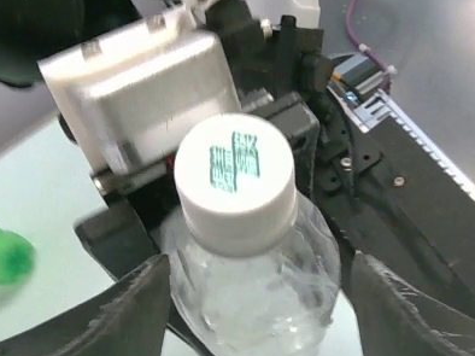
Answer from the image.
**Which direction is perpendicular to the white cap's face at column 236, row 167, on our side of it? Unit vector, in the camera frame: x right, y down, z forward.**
(-0.05, -0.46, -0.89)

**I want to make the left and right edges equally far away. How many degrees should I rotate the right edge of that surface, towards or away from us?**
Turn it 4 degrees away from us

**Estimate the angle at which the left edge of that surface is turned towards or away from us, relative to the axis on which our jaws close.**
0 degrees

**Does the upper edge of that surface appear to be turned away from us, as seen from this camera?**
Yes

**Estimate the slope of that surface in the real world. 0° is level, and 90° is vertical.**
16 degrees

